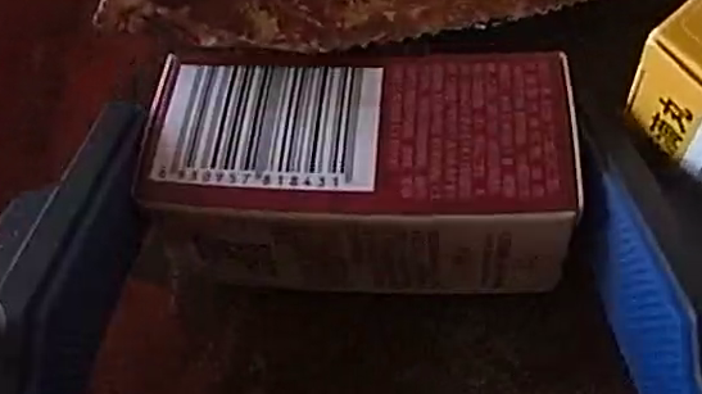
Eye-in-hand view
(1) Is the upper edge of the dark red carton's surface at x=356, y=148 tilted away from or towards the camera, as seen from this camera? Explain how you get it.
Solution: Normal (right, down, forward): (-0.08, -0.42, -0.91)
Result: away from the camera
